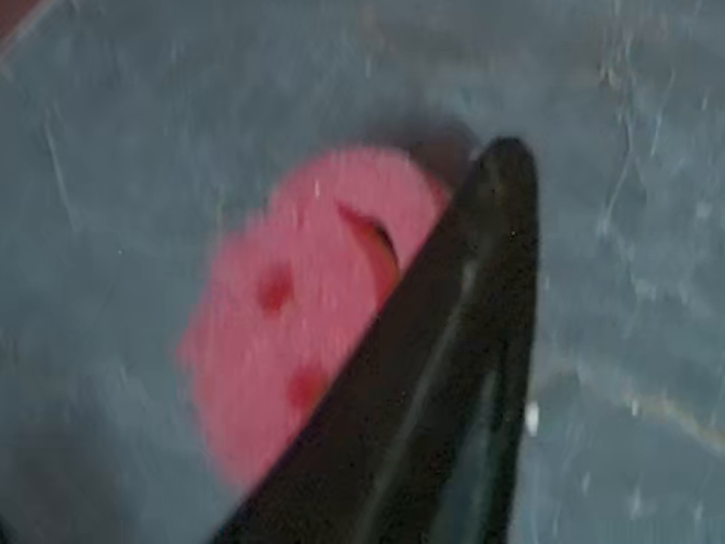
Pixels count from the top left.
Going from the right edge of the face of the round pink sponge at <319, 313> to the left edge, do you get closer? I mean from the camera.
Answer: no
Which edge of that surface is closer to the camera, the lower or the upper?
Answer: lower
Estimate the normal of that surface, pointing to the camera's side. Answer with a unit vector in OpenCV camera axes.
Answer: x=-0.52, y=-0.21, z=-0.83
